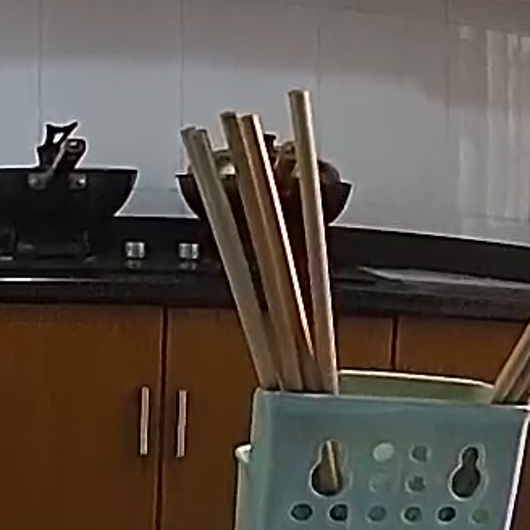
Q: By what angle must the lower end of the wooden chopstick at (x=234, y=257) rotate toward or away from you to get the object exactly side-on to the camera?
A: turn it toward me by 23°
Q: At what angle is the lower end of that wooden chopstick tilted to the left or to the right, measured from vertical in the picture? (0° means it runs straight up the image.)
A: right by 18°
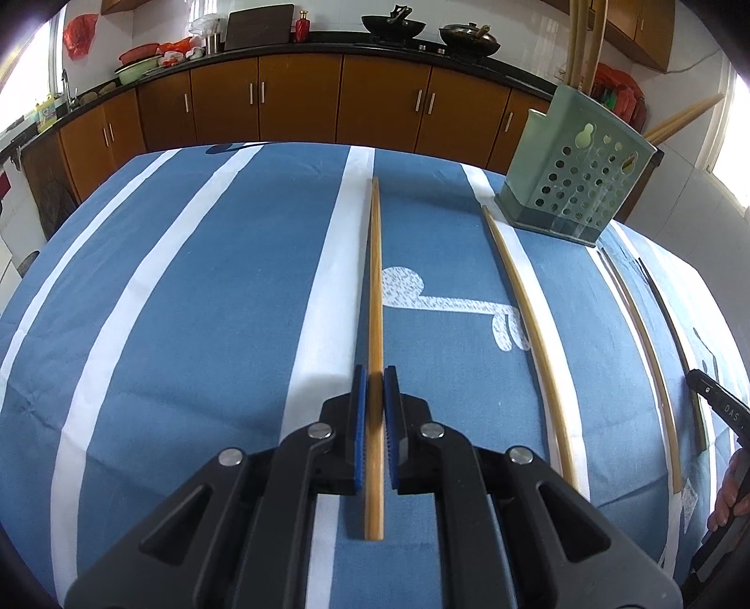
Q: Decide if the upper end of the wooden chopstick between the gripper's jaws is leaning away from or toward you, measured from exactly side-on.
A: away
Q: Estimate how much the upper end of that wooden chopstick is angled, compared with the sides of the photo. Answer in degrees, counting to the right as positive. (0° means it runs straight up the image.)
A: 0
